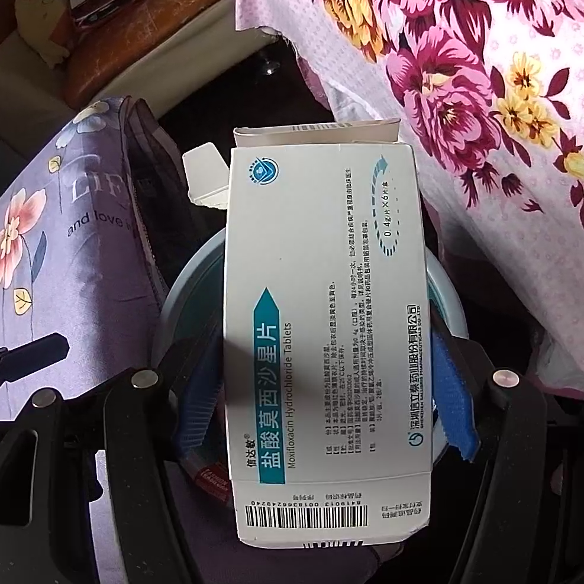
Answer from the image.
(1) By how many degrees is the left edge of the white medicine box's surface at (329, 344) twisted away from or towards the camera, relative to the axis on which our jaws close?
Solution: 0 deg
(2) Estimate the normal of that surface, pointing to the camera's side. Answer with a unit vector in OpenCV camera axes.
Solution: [-0.08, -0.13, -0.99]
